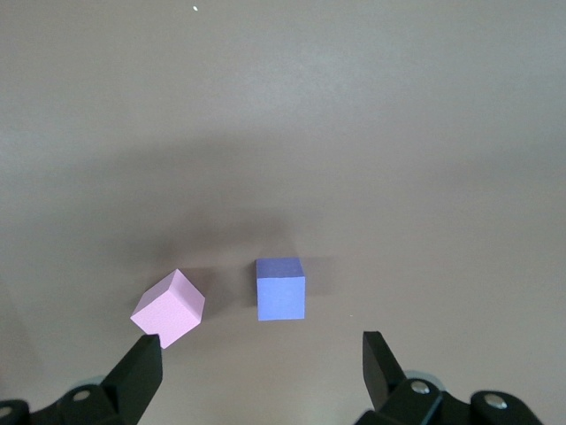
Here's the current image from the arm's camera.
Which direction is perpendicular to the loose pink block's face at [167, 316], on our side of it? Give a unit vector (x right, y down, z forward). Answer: (0.11, 0.24, -0.96)
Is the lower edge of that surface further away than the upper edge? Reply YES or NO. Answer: YES
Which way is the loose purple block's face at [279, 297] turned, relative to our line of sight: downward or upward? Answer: Downward
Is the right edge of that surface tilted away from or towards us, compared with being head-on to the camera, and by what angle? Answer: 4 degrees away from us
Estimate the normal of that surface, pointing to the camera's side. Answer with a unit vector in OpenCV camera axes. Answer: (0.07, 0.26, -0.96)
